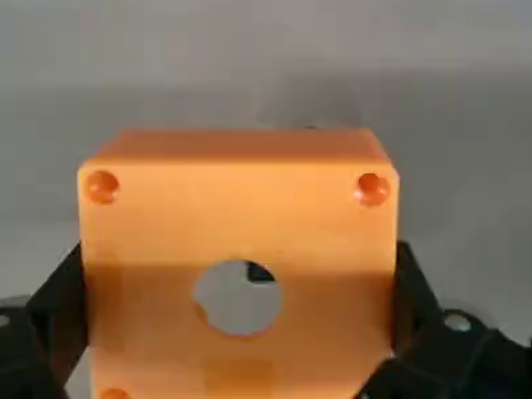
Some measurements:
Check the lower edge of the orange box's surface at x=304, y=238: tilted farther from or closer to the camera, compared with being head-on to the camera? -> Farther from the camera.
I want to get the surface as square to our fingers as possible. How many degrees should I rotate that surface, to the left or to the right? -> 0 degrees.
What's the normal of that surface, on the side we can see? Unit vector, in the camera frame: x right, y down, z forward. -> [-0.03, 0.32, -0.95]
